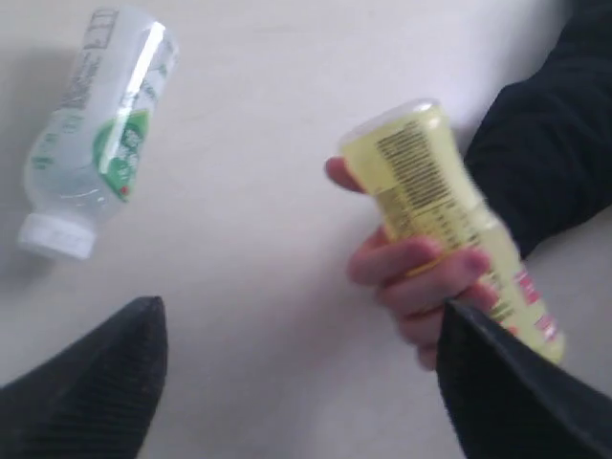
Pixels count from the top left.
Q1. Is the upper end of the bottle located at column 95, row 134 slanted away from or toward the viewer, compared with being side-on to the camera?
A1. Away from the viewer.

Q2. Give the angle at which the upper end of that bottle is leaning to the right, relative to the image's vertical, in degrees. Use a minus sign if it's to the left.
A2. 20

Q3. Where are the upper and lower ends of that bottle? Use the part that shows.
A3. column 140, row 10 and column 50, row 257

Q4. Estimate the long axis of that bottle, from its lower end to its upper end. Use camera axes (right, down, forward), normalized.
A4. (0.19, -0.94, 0.27)

